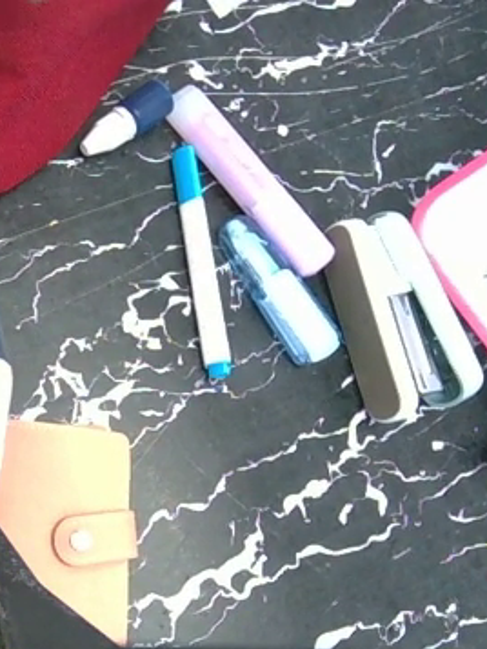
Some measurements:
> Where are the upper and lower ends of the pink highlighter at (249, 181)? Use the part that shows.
(176, 92) and (321, 269)
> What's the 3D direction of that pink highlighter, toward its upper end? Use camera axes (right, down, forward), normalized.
x=-0.61, y=-0.79, z=0.00
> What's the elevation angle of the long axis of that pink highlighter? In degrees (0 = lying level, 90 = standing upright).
3 degrees
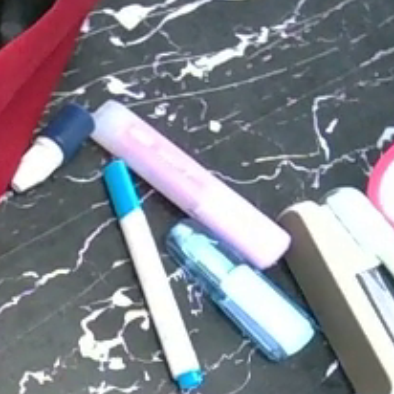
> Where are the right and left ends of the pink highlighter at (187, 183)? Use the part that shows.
(281, 258) and (95, 111)
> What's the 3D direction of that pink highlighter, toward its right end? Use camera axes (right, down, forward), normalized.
x=0.76, y=0.63, z=-0.13
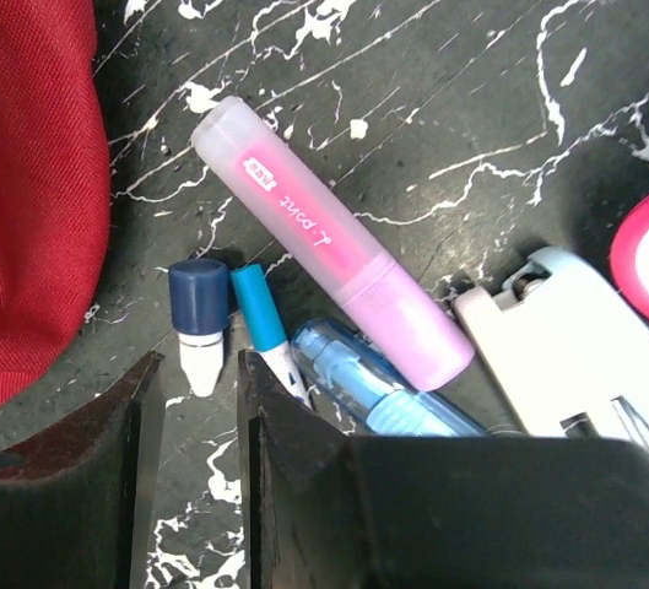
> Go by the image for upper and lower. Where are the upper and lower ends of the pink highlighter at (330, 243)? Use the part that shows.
(209, 114) and (454, 377)
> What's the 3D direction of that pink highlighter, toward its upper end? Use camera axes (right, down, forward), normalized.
x=-0.67, y=-0.74, z=-0.05
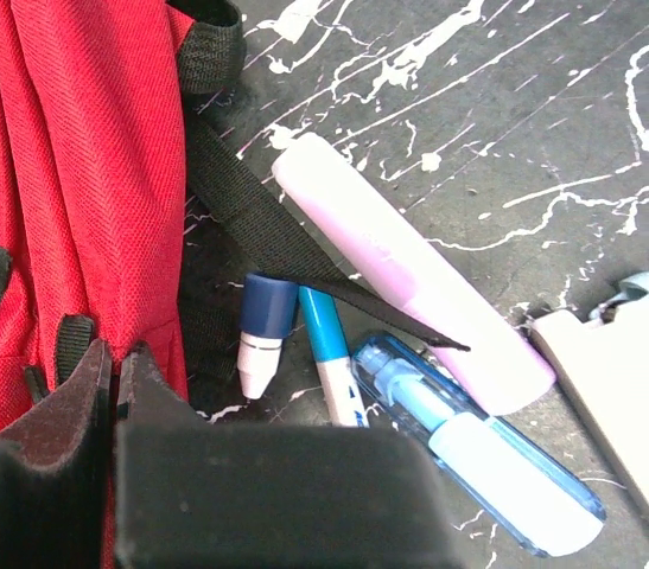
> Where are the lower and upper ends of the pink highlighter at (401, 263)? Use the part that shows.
(533, 401) and (289, 146)
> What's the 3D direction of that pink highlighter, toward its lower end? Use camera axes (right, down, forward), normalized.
x=0.63, y=0.76, z=-0.18
